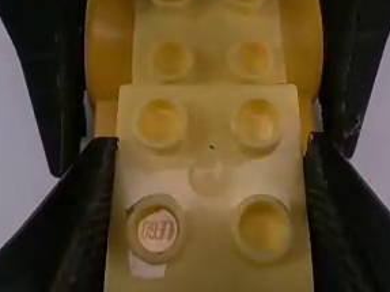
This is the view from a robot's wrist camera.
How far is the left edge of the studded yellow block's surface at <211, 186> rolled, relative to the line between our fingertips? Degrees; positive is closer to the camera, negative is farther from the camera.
3

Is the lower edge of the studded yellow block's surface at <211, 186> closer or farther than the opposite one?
Closer.

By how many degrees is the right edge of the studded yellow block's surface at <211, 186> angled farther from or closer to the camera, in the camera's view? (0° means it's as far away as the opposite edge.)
3 degrees farther from the camera.

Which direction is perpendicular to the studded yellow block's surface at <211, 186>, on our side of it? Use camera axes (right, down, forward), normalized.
(0.02, -0.24, -0.97)

